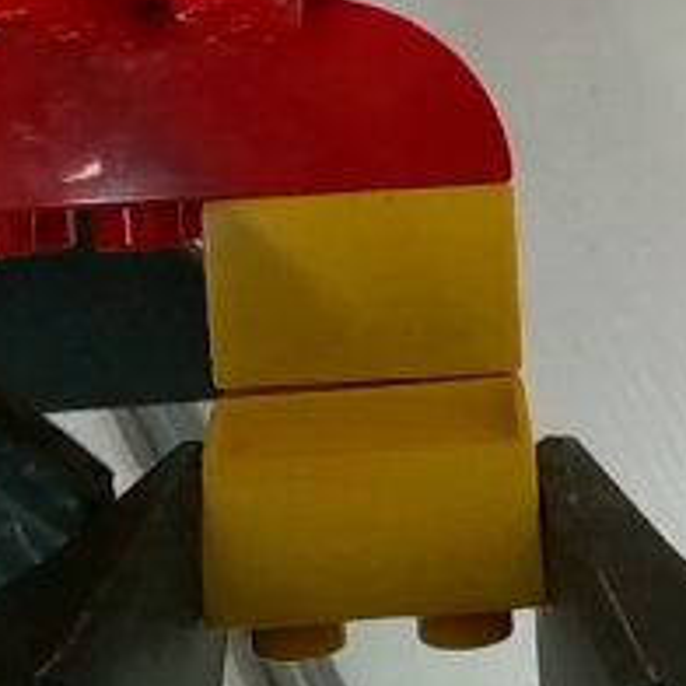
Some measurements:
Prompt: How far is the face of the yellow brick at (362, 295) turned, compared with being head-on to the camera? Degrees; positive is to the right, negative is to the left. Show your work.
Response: Normal (right, down, forward): x=-0.07, y=0.08, z=-0.99
Result: -3

